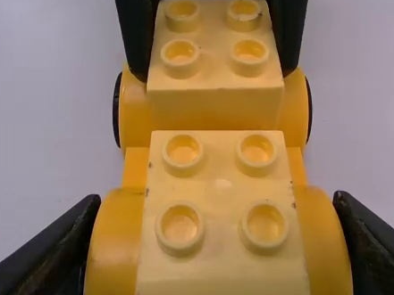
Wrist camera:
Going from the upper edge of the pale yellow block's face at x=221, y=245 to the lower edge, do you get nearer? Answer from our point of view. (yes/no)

yes

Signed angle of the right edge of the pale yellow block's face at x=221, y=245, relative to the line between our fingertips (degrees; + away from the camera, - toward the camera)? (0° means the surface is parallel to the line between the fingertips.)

1

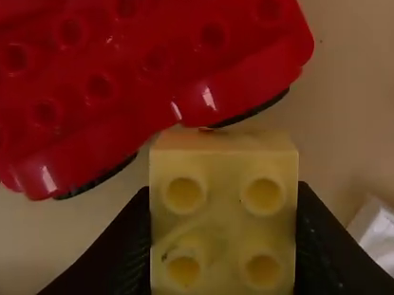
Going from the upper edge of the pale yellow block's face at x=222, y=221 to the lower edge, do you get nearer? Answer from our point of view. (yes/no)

no

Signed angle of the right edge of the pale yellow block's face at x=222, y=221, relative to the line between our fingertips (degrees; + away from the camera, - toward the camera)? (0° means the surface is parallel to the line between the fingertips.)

2

